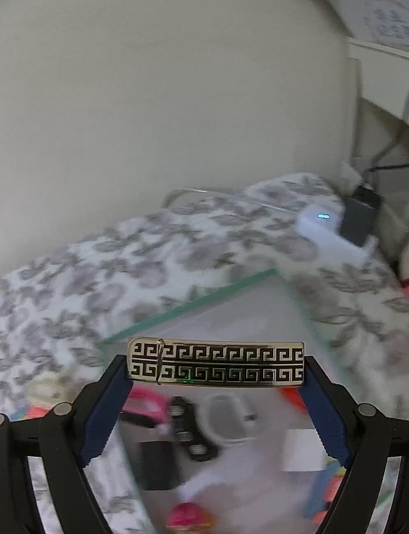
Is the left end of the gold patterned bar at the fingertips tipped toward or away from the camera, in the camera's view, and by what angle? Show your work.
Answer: Ends: left 126,358; right 303,365
Axis, right to left (right, down, forward): x=-1.00, y=-0.02, z=0.09
Result: 2 deg away.
